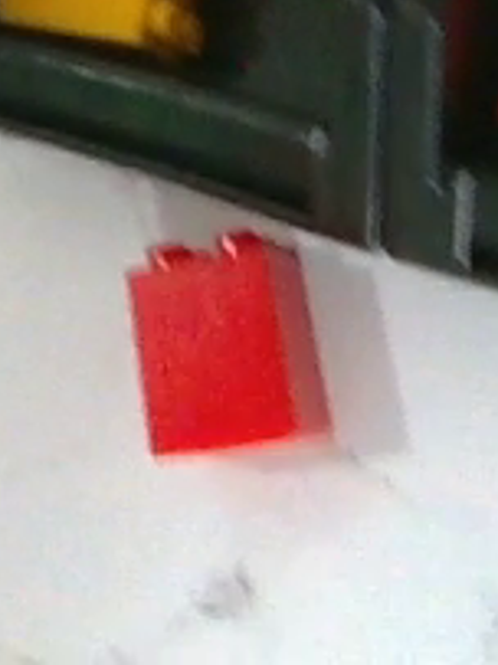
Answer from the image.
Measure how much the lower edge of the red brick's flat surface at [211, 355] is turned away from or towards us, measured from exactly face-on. 2 degrees towards us
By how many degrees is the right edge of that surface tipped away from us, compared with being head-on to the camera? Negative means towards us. -19
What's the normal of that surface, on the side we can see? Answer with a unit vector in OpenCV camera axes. x=-0.29, y=-0.04, z=-0.96
